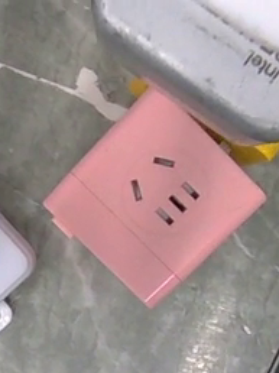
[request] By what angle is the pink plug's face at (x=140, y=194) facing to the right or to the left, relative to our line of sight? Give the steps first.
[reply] Normal (right, down, forward): x=0.11, y=0.00, z=-0.99
Result: 6° to the right.
